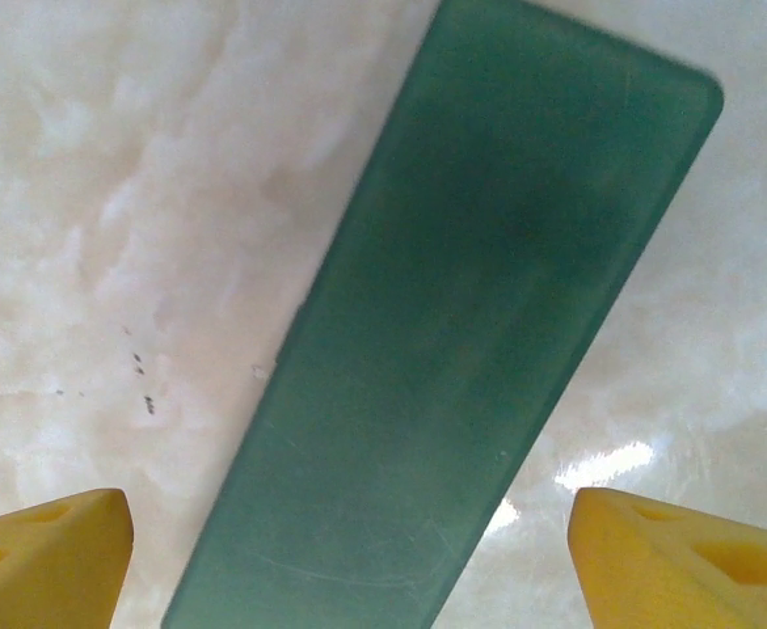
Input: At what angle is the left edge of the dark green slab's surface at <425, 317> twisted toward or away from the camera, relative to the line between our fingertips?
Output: 10 degrees away from the camera
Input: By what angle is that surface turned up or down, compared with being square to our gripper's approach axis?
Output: 19 degrees up
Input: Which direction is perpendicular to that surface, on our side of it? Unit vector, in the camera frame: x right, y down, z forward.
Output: [-0.10, 0.11, -0.99]
